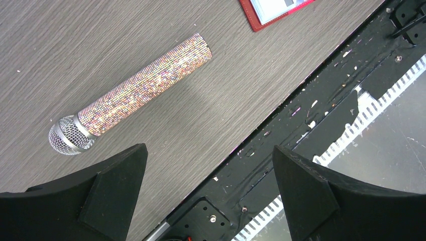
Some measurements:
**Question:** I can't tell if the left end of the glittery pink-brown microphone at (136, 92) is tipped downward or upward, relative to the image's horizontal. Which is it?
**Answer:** Down

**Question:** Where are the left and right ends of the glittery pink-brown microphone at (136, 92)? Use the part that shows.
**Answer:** (55, 150) and (206, 42)

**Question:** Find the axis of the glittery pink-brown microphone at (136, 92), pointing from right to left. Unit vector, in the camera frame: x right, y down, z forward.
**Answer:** x=-0.80, y=0.59, z=-0.06

